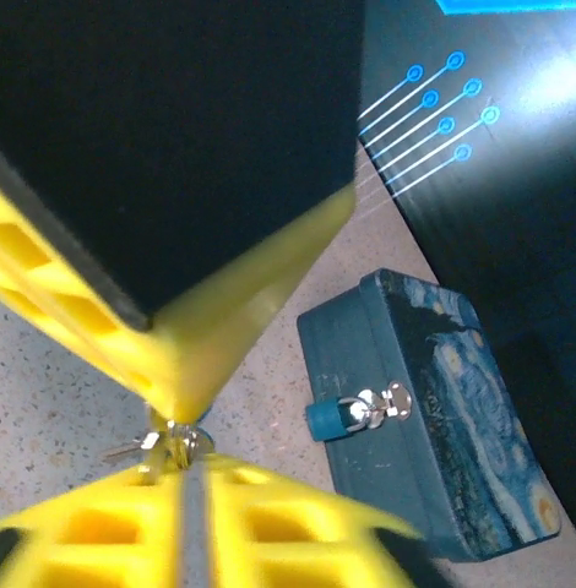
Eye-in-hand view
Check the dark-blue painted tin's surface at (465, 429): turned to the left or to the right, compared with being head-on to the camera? To the right
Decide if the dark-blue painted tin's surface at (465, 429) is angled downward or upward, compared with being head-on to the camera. Upward
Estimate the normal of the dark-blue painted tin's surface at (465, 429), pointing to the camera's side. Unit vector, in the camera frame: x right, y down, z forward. x=0.70, y=-0.42, z=-0.58
